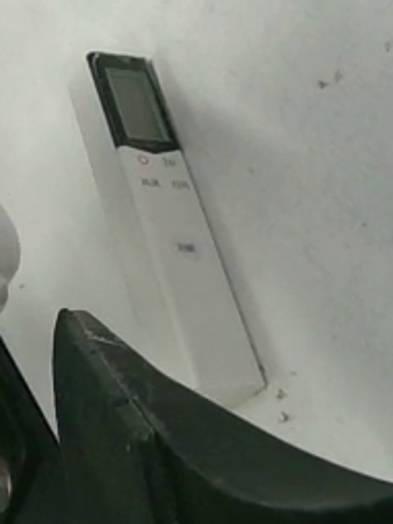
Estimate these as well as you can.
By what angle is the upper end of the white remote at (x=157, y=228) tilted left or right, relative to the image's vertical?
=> 19 degrees left.
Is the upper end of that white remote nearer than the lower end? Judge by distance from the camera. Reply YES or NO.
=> NO
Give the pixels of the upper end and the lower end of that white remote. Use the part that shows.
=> (x=97, y=52) and (x=218, y=410)
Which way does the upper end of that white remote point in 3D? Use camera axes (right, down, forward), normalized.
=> x=-0.29, y=-0.87, z=0.40
